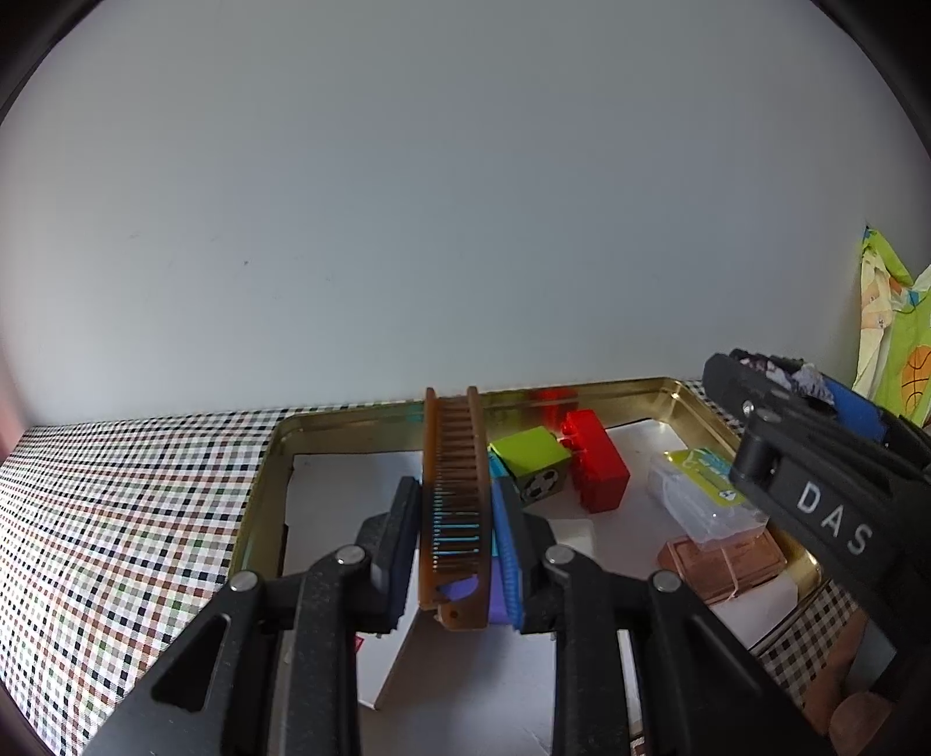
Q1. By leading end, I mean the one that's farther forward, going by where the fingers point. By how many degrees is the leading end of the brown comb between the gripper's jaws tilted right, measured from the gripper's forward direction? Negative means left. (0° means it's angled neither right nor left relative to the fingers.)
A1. 1

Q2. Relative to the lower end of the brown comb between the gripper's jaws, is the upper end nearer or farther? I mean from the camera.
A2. Farther.

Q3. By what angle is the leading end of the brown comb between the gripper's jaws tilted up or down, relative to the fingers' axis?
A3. 37° up.

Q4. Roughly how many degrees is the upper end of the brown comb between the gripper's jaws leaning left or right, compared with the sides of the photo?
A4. 1° right.

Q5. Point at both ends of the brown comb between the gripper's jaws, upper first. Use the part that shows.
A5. (457, 386) and (453, 631)

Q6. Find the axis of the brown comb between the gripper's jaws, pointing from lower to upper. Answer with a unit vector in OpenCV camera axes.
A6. (0.00, -0.75, 0.66)

